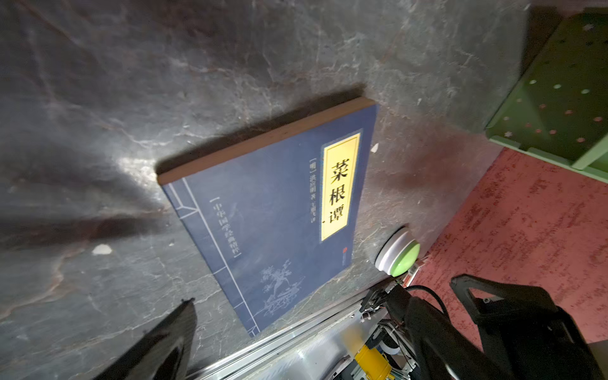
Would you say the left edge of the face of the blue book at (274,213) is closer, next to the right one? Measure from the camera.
Yes
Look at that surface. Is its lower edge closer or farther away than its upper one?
Farther away
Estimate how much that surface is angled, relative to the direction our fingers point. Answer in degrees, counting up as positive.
-12
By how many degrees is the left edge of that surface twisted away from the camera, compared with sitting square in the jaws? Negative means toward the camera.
-35
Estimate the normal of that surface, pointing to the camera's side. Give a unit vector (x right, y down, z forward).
[0.58, 0.52, -0.63]
